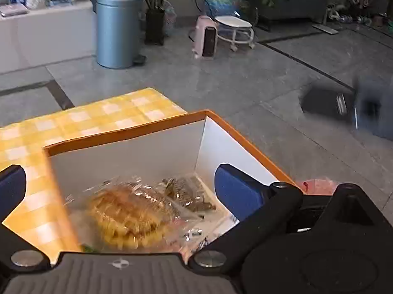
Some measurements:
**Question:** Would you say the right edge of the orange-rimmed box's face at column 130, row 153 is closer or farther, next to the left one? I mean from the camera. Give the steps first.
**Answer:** Normal (right, down, forward): (0.58, 0.54, -0.61)
Result: farther

